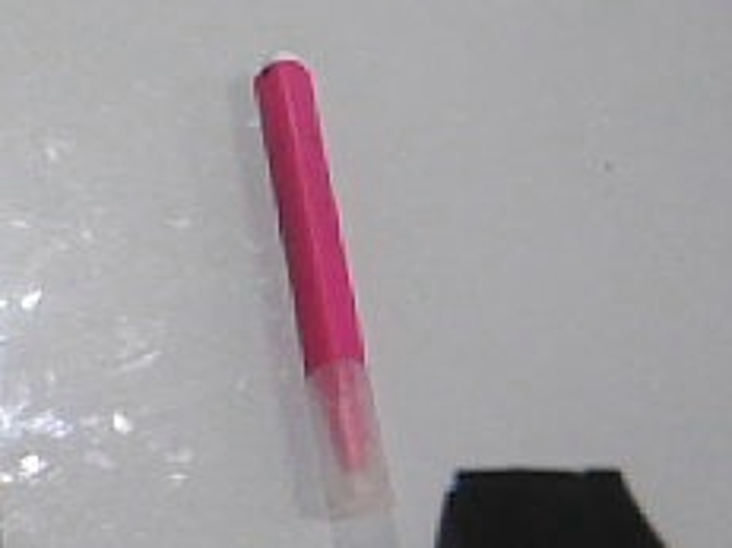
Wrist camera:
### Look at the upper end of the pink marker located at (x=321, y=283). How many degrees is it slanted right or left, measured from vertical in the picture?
Left by 11°.

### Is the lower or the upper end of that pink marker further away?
Upper.

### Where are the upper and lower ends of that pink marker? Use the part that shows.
(x=277, y=58) and (x=365, y=513)

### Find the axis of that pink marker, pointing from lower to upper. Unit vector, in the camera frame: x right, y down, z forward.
(-0.18, -0.89, 0.42)

